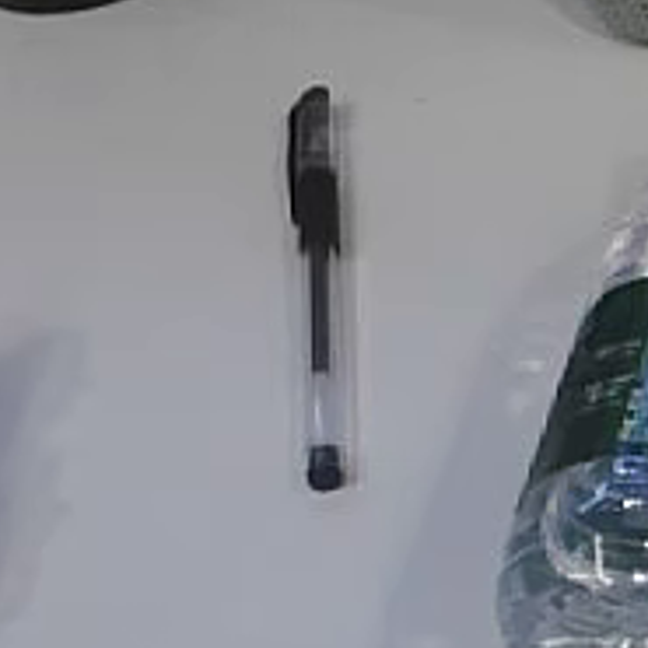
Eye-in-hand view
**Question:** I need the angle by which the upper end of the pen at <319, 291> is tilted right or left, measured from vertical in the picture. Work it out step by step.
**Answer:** Ends: upper <309, 85>; lower <328, 492>
Result: Left by 3°

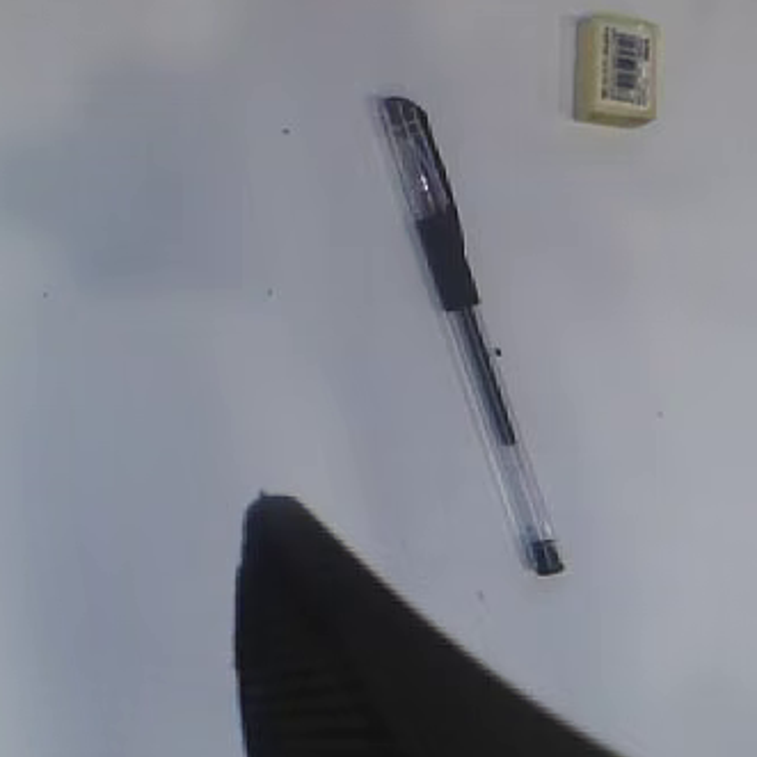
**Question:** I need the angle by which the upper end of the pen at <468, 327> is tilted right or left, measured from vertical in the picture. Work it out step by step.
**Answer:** Ends: upper <398, 94>; lower <544, 575>
Result: Left by 17°

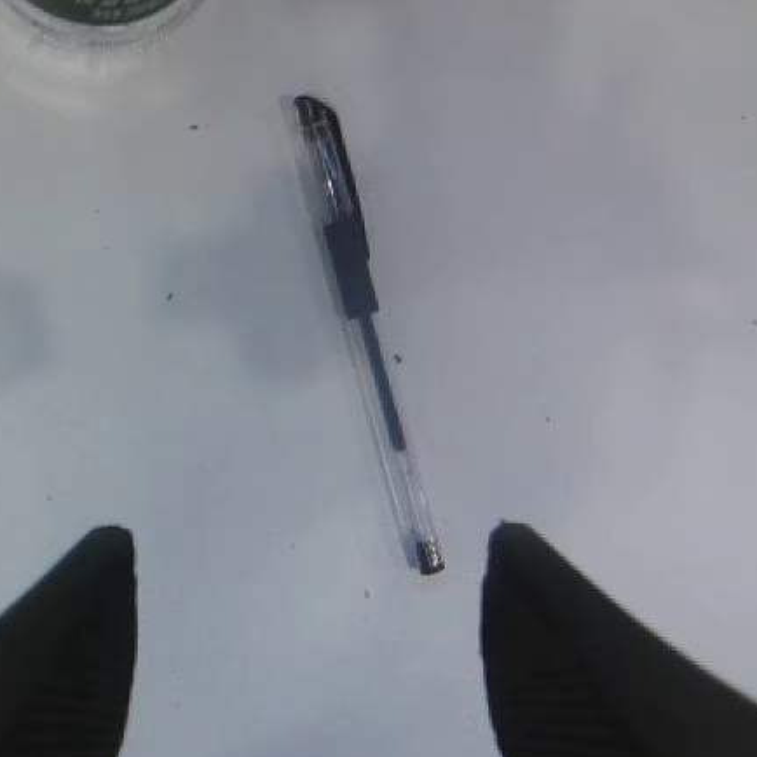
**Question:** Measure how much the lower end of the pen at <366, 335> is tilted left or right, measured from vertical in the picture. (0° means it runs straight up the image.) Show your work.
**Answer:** Ends: lower <423, 575>; upper <309, 94>
Result: Right by 13°

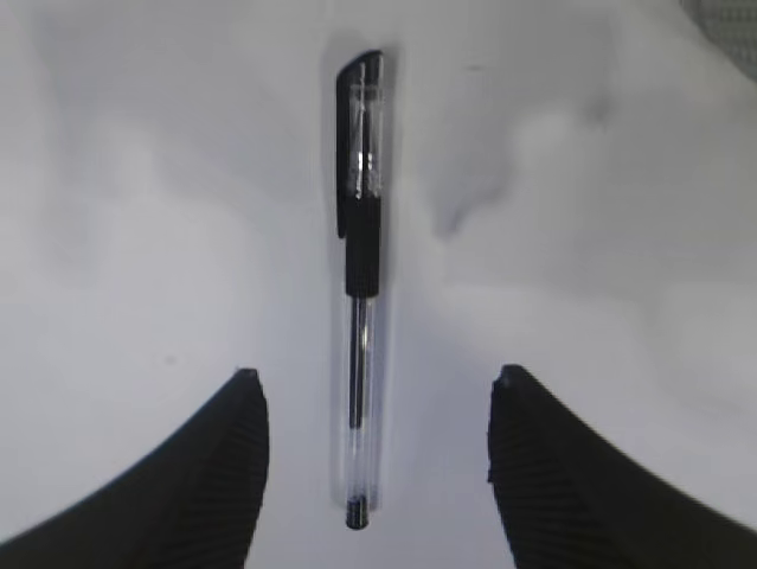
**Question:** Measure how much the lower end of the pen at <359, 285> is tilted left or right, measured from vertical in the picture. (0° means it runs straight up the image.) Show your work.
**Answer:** Ends: lower <364, 529>; upper <354, 51>
Result: Right by 1°

